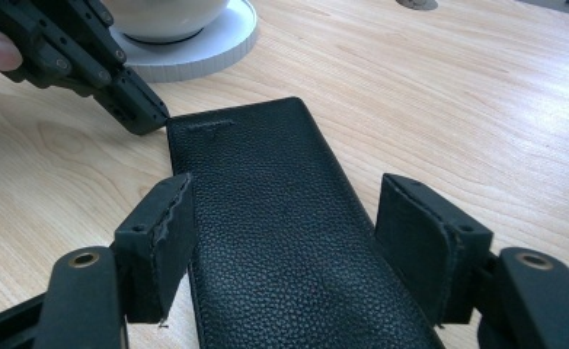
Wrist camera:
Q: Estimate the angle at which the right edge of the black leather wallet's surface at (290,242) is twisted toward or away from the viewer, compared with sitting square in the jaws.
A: 0 deg
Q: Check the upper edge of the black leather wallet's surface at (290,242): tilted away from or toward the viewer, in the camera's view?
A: Away
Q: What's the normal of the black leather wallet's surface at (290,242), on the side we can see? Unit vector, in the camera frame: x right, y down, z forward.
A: x=0.06, y=-0.62, z=-0.78
